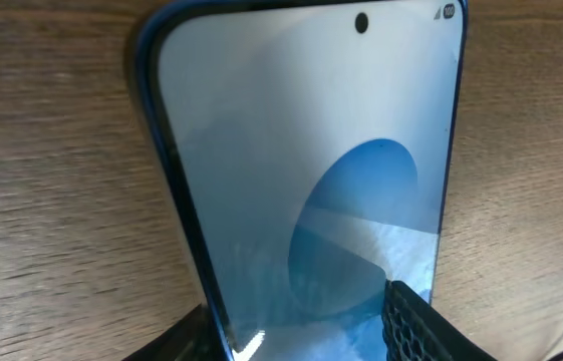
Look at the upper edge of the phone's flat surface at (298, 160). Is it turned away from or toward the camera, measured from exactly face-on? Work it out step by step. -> Normal (right, down, forward): (0.29, 0.38, -0.88)
Result: Toward.
